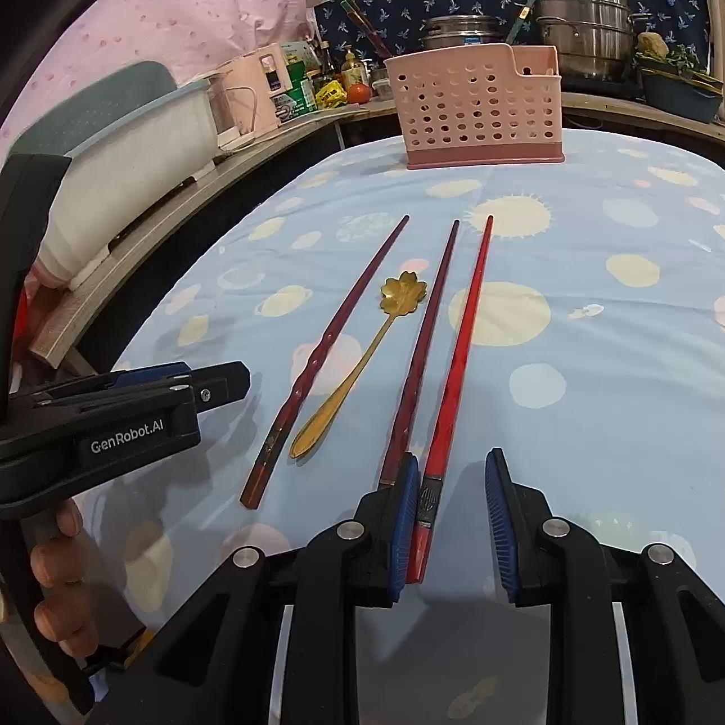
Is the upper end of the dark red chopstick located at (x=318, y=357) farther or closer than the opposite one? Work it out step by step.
Ends: upper (x=408, y=215); lower (x=246, y=507)
Axis, lower to upper (right, down, forward): [0.36, -0.76, 0.54]
Result: farther

